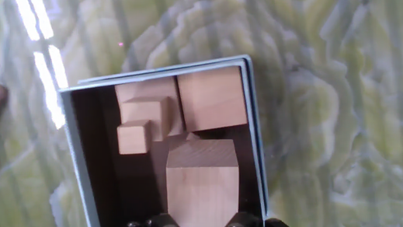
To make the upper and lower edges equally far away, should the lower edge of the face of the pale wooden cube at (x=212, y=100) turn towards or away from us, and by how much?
turn it towards us by 12 deg
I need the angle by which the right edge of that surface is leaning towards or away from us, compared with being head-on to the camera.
towards by 6 deg
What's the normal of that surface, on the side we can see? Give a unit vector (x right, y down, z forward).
x=-0.13, y=0.24, z=-0.96
